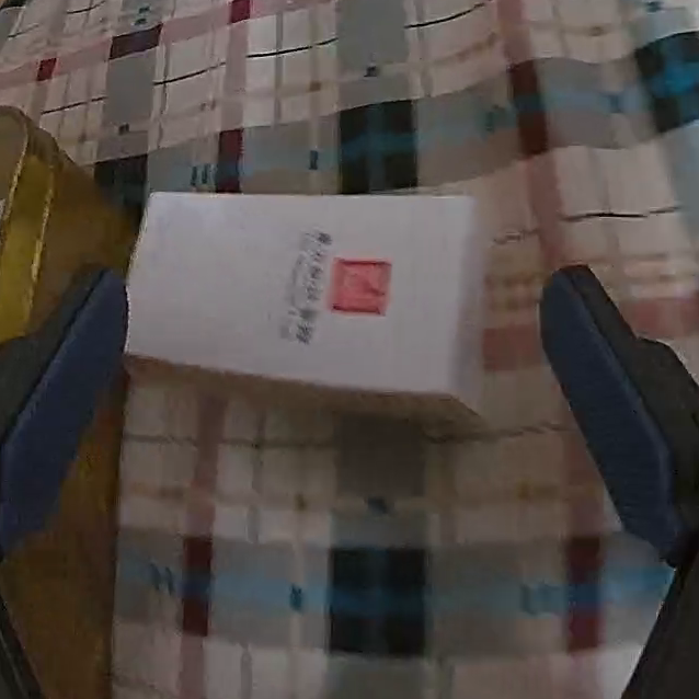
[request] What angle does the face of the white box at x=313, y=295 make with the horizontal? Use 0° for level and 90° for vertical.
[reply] 2°
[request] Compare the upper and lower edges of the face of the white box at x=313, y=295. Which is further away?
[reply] upper
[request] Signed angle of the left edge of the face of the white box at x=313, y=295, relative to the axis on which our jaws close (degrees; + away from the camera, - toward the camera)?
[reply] 21
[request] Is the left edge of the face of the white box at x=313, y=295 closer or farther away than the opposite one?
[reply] farther away
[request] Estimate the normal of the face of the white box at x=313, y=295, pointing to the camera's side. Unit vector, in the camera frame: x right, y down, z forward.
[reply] x=-0.33, y=-0.24, z=-0.91
